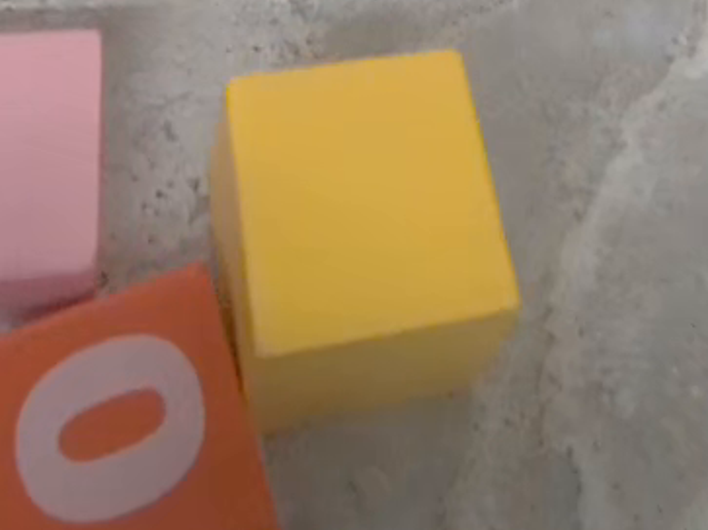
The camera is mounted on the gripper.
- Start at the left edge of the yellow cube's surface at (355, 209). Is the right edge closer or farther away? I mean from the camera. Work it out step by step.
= Normal (right, down, forward): x=0.15, y=-0.34, z=-0.93
Result: Farther away
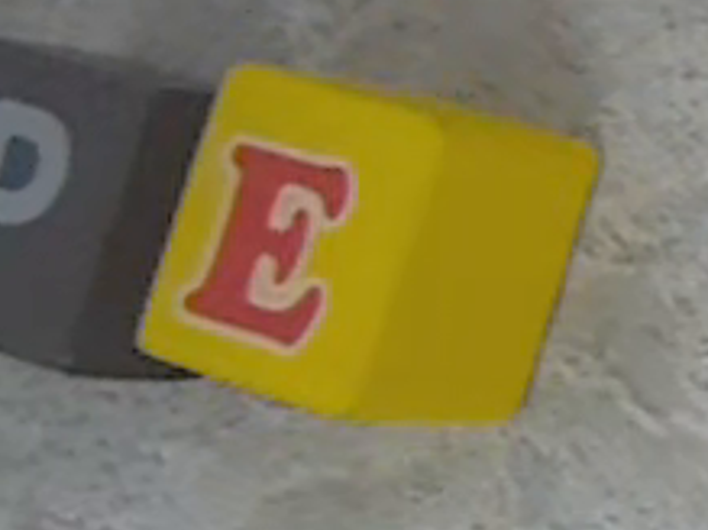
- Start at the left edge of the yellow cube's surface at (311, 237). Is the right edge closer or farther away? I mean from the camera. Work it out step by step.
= Normal (right, down, forward): x=-0.76, y=-0.10, z=-0.64
Result: Closer
